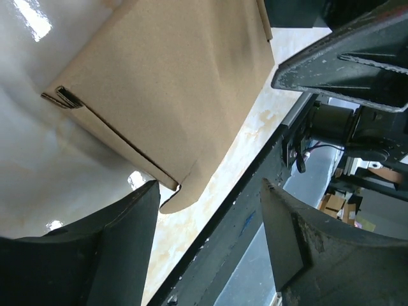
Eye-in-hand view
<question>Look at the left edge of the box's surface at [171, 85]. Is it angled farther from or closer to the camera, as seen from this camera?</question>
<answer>closer</answer>
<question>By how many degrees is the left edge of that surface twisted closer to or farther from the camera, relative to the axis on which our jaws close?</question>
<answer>closer by 49 degrees</answer>
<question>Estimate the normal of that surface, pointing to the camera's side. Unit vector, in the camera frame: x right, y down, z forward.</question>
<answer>(0.74, 0.23, -0.64)</answer>
